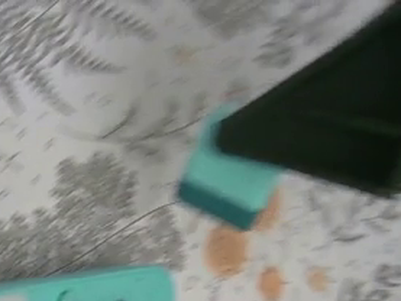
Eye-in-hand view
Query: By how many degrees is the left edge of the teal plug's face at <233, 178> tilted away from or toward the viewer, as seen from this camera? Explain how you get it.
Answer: Normal (right, down, forward): (0.05, -0.08, -0.99)
Result: toward by 6 degrees
